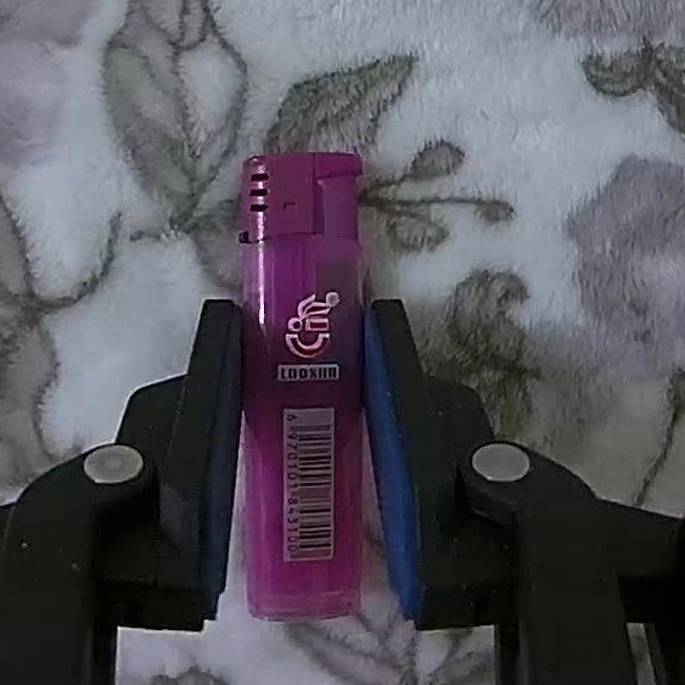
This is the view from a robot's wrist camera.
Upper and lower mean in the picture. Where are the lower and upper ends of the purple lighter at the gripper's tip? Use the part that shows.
(302, 619) and (298, 153)

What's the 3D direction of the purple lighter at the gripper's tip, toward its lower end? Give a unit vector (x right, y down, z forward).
[0.01, 1.00, 0.07]

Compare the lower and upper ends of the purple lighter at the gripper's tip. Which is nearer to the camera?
upper

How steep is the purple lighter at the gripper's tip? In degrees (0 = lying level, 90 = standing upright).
1 deg

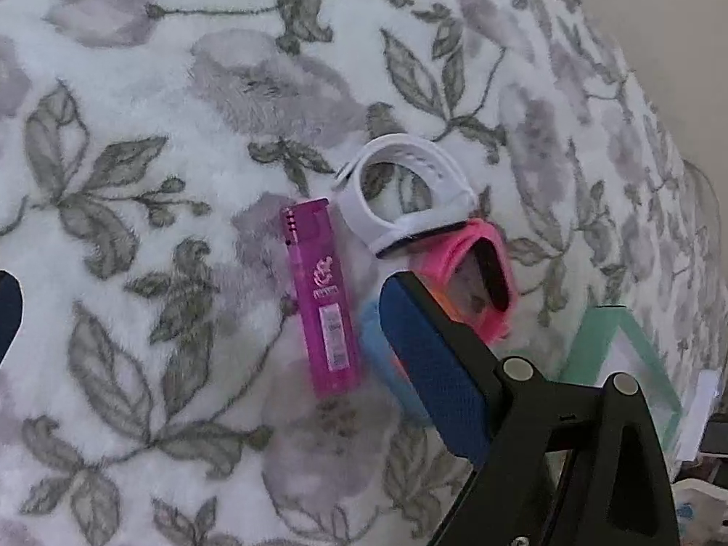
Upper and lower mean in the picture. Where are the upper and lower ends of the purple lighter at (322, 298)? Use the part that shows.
(301, 202) and (340, 393)

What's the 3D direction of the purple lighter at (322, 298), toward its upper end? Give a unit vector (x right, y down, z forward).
[-0.22, -0.97, -0.14]

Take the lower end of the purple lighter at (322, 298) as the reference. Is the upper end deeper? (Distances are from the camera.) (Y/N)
N

